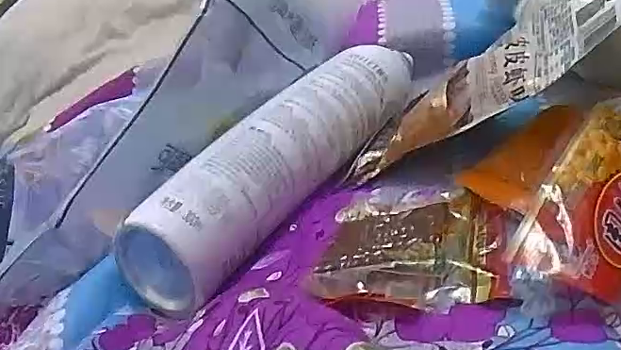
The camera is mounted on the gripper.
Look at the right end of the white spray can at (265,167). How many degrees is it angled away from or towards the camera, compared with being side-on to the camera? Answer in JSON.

{"direction": "away", "degrees": 41}

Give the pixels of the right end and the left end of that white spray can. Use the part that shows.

(408,55) and (137,295)

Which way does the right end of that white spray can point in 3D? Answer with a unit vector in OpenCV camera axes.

x=0.56, y=-0.51, z=0.66

